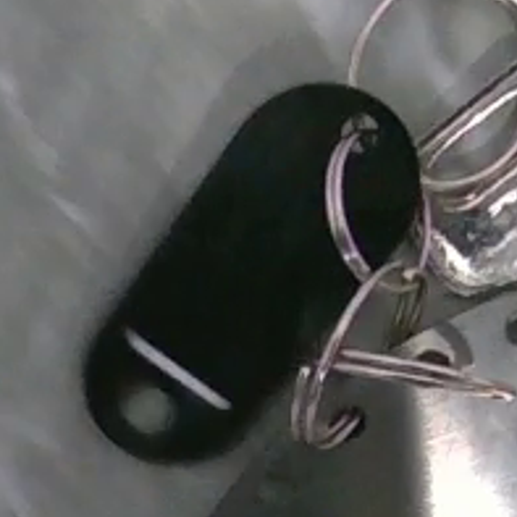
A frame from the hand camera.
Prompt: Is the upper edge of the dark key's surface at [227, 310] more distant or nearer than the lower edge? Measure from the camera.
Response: Nearer.

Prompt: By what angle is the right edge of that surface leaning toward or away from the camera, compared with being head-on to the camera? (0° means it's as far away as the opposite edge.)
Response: 1 degree away from the camera.

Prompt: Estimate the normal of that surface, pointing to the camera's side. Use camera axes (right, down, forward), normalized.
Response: [0.05, 0.14, -0.99]

